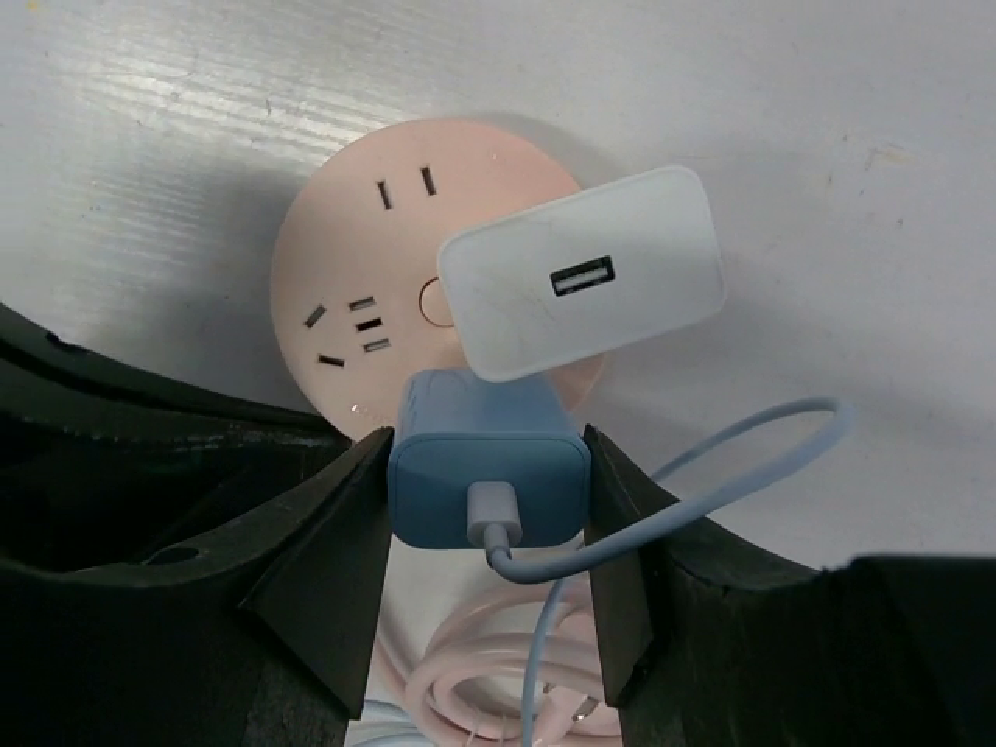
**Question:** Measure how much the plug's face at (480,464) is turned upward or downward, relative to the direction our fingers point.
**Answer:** 38° upward

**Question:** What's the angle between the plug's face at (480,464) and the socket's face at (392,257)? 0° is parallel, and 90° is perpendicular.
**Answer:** 7°

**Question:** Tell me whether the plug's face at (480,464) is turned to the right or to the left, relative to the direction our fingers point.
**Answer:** To the right

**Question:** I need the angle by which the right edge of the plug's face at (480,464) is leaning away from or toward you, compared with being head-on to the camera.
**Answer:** 3° away from me

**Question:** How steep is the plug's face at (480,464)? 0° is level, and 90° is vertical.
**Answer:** 5°

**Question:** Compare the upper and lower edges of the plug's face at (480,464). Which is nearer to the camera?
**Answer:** The upper edge

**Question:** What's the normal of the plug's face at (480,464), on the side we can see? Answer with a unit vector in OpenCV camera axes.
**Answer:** (0.08, 0.22, -0.97)

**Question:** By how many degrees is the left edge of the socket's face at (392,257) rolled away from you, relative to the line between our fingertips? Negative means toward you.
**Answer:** 0

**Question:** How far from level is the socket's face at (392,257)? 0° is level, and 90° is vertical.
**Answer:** 2°

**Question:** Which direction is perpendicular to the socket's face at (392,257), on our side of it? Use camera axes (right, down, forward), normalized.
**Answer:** (-0.04, 0.21, -0.98)

